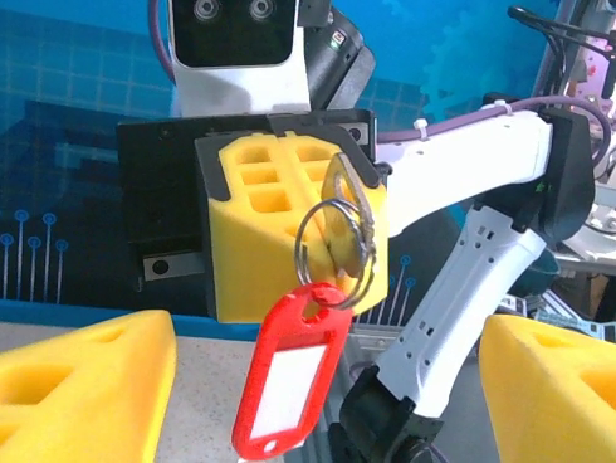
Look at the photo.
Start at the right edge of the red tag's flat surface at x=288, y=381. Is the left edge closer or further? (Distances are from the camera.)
closer
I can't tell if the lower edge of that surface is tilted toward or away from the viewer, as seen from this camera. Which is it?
away from the viewer
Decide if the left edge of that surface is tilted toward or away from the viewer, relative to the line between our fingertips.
toward the viewer
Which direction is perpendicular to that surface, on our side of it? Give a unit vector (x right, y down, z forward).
(0.28, 0.49, -0.82)
